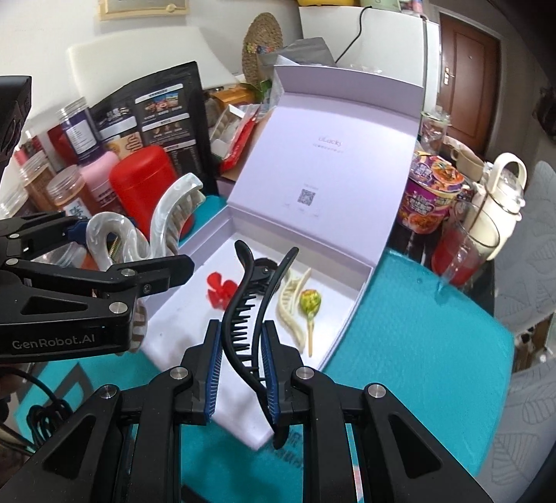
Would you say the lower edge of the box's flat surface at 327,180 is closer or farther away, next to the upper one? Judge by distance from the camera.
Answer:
closer
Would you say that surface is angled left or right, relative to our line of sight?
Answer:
left
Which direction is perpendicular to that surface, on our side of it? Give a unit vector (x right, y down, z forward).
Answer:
x=-0.35, y=-0.17, z=-0.92
